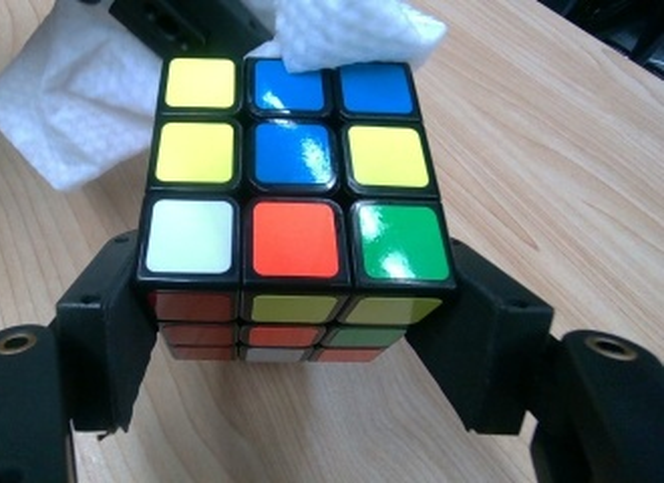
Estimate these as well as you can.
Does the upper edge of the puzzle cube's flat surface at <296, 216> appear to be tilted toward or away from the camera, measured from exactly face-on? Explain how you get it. Normal (right, down, forward): [0.22, -0.36, -0.91]
Result: Away from the camera
